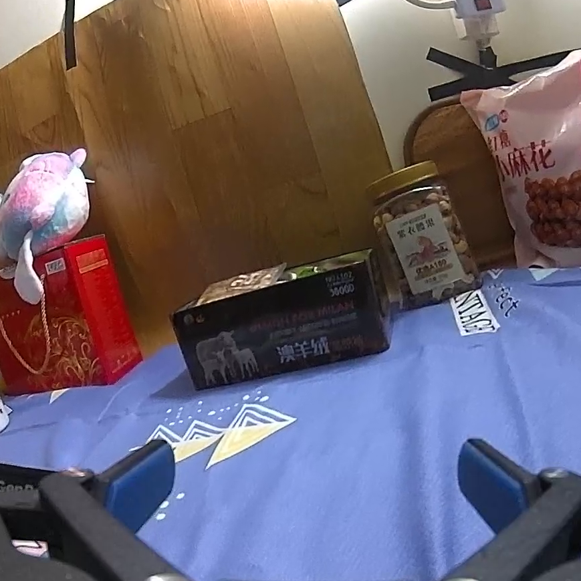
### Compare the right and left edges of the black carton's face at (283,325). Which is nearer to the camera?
The right edge

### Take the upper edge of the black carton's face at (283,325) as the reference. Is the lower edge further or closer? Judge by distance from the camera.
Further

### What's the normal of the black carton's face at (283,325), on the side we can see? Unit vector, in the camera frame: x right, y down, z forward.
(-0.23, 0.20, -0.95)

